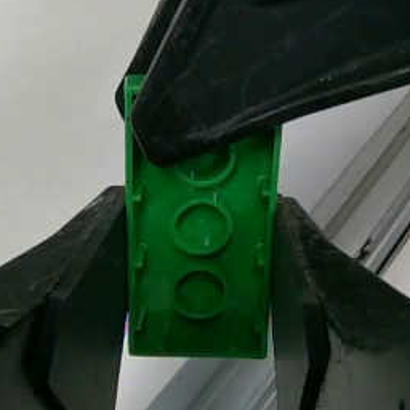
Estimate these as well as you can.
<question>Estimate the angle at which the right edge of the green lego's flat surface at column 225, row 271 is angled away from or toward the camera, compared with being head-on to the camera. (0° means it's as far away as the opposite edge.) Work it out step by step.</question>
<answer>Normal (right, down, forward): [0.03, 0.36, -0.93]
Result: 4° away</answer>
